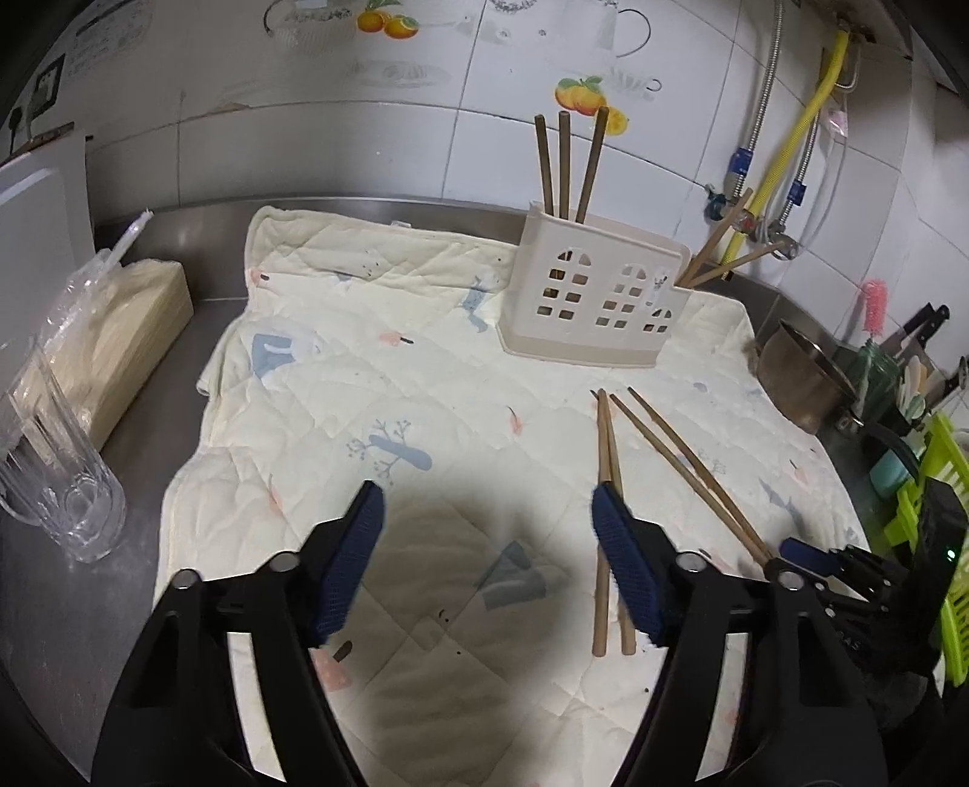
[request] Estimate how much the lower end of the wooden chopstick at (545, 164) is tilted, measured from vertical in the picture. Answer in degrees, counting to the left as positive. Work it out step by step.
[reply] Ends: lower (549, 215); upper (539, 114)
Result: -6
